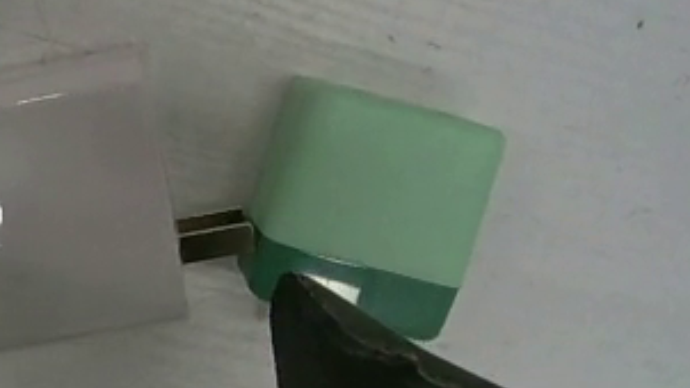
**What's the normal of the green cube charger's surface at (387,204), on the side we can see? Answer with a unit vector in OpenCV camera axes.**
[0.28, 0.16, -0.94]

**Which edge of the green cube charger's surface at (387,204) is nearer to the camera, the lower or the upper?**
upper

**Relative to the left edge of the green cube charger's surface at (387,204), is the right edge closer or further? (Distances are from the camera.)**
further

